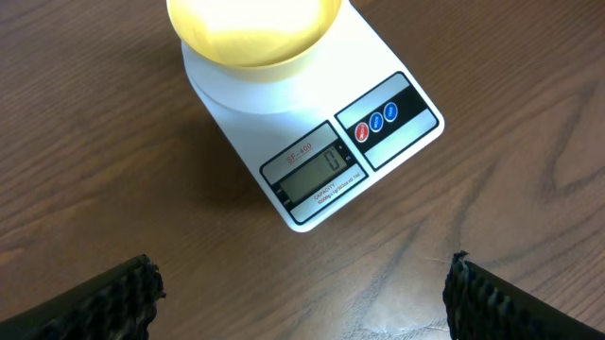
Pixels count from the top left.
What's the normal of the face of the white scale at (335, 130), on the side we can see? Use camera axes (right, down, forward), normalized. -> [0.01, -0.11, -0.99]
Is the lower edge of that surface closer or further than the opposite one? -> closer
